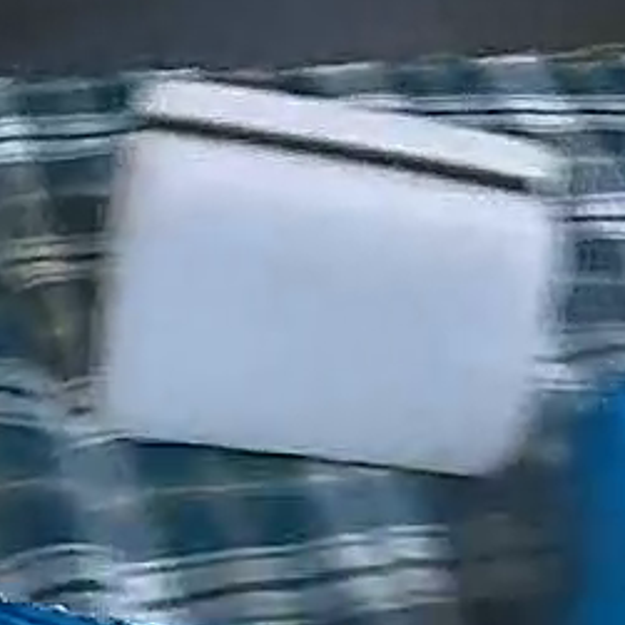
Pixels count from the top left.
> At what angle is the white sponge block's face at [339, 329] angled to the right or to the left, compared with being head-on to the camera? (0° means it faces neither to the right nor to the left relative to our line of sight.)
2° to the right
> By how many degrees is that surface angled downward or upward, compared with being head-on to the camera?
30° downward
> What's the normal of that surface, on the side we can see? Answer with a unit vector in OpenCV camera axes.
x=0.02, y=0.49, z=-0.87
